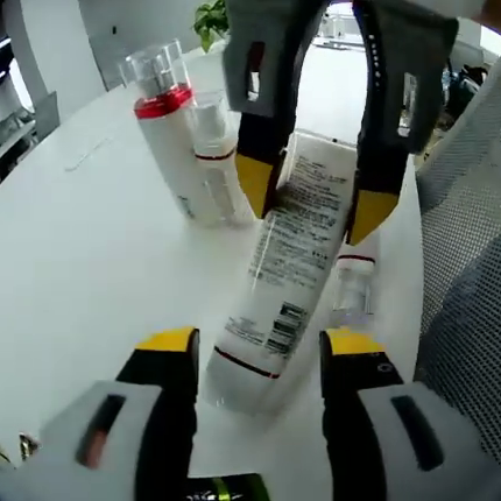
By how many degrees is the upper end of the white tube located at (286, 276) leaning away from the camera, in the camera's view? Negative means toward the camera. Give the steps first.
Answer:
Ends: upper (335, 141); lower (227, 406)
Axis, lower to upper (right, down, forward): (0.39, -0.92, 0.09)
Result: 4
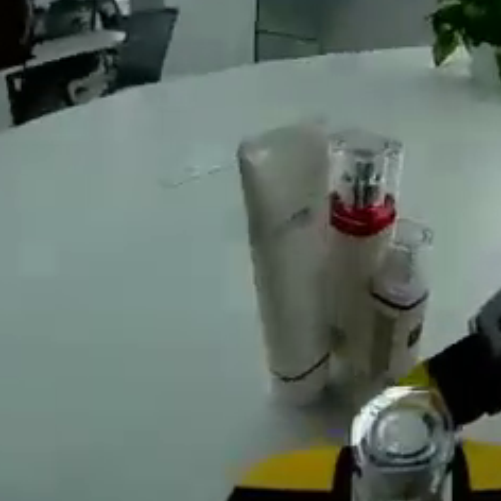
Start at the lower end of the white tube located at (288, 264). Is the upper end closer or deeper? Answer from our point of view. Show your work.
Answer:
Ends: upper (281, 125); lower (302, 402)
Axis, lower to upper (right, down, forward): (-0.10, -0.84, -0.53)
Result: closer
